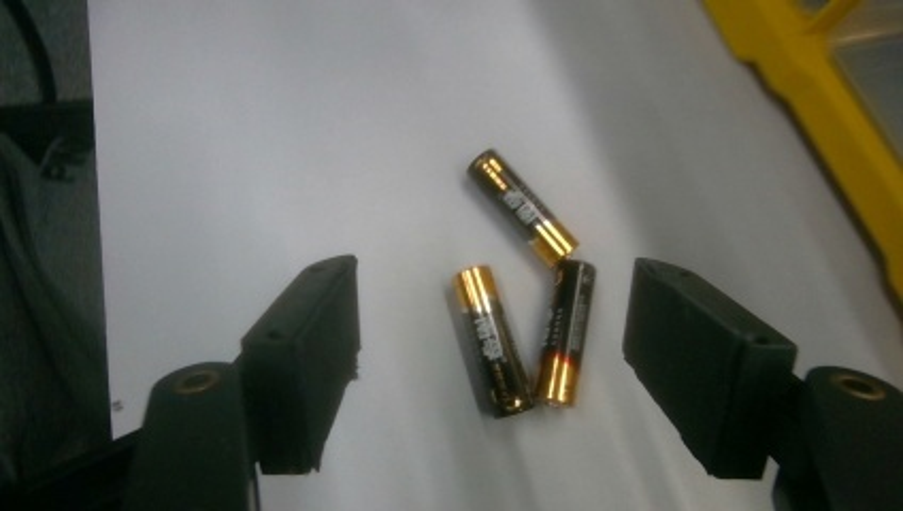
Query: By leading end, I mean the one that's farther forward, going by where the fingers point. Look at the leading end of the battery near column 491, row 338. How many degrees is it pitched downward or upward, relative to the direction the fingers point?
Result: Upward by 55 degrees.
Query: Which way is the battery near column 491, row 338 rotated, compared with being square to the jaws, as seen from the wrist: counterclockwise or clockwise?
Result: Counterclockwise.
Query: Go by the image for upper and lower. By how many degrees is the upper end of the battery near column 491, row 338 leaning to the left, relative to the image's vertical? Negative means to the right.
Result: 19
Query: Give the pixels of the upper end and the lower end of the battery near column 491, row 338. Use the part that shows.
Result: column 467, row 268 and column 516, row 413
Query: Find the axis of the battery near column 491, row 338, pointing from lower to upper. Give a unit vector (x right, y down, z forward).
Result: x=-0.30, y=-0.91, z=0.29
